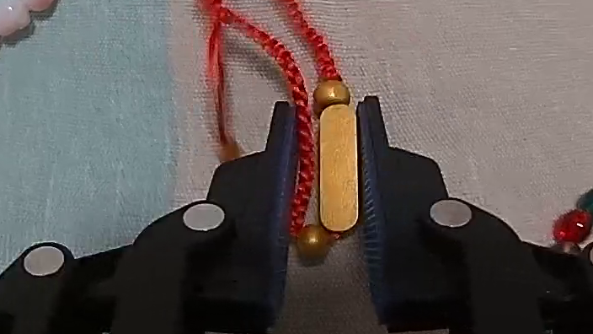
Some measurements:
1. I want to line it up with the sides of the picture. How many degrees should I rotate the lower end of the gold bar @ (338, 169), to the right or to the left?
turn it left by 1°
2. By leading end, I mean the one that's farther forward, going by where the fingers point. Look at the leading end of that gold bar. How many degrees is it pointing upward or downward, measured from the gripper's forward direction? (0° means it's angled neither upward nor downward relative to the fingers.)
up by 40°
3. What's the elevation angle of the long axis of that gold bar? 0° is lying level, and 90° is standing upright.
1°
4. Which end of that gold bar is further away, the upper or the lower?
upper
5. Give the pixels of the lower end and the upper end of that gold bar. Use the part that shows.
(338, 234) and (337, 104)
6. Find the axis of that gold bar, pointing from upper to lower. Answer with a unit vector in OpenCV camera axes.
x=-0.02, y=0.96, z=-0.27
